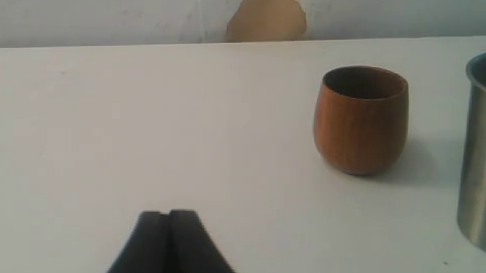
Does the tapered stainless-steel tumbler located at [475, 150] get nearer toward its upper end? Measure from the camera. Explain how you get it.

Ends: upper [480, 54]; lower [470, 248]
Axis, lower to upper (right, down, forward): (-0.10, -0.90, -0.42)
Result: yes

